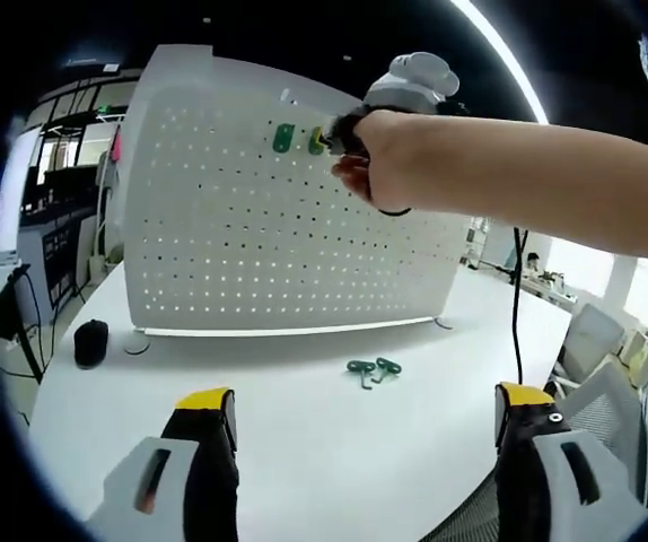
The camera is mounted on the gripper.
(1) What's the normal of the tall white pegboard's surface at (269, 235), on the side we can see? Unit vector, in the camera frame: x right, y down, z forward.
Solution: [0.40, 0.33, -0.86]
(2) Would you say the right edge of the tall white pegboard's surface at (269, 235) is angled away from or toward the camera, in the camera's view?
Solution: away from the camera
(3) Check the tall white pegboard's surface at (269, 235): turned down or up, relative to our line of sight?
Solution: down
